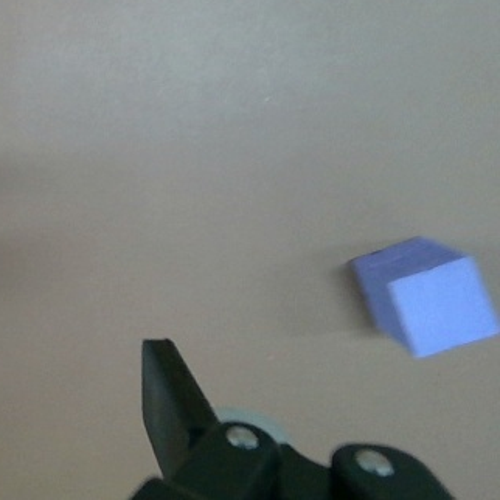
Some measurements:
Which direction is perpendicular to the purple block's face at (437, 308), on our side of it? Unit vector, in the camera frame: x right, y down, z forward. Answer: x=0.25, y=0.25, z=-0.94
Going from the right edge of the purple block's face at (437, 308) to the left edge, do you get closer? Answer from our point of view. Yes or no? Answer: Yes.
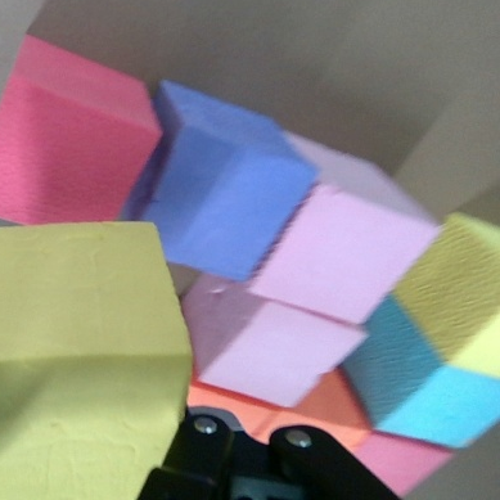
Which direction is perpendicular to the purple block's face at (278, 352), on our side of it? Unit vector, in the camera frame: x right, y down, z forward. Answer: x=0.24, y=0.62, z=-0.75
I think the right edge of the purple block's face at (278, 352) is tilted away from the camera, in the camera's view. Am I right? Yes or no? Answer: Yes.
